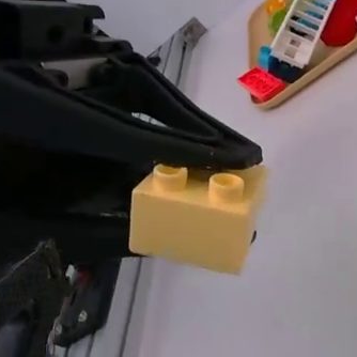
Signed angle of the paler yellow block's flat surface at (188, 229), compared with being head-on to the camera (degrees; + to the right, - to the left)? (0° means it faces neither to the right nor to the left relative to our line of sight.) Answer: -15
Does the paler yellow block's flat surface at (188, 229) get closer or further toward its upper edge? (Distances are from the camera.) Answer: closer
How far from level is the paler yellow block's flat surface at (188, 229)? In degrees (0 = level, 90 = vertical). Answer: 68°
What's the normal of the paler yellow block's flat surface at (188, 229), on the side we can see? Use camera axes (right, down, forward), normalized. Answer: x=-0.25, y=0.39, z=-0.89
